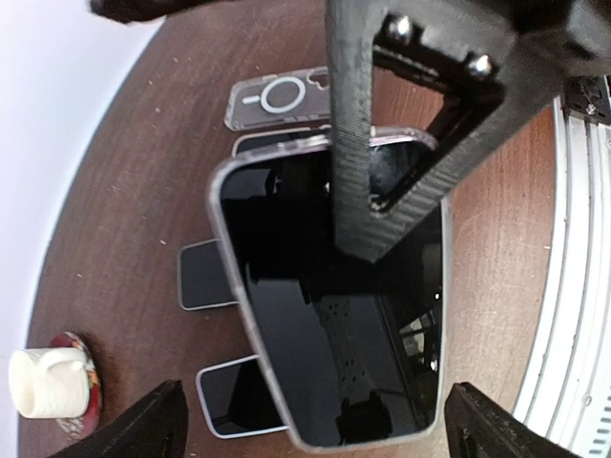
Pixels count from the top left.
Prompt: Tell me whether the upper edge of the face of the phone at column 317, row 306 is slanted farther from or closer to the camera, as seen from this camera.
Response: Closer to the camera.

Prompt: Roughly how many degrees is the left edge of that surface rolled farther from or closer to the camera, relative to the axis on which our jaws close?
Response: Closer to the camera by 1 degree.

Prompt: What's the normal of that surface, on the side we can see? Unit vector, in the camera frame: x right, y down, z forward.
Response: x=-0.01, y=0.32, z=-0.95

